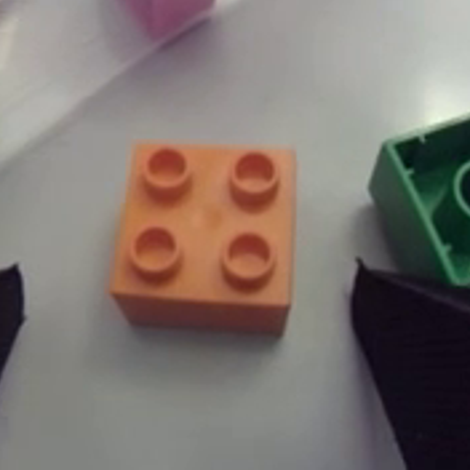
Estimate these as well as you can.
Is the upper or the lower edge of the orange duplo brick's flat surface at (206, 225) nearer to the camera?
The lower edge.
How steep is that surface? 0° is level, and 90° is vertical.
1 deg.
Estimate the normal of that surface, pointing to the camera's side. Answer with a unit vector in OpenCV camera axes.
x=0.01, y=-0.39, z=-0.92
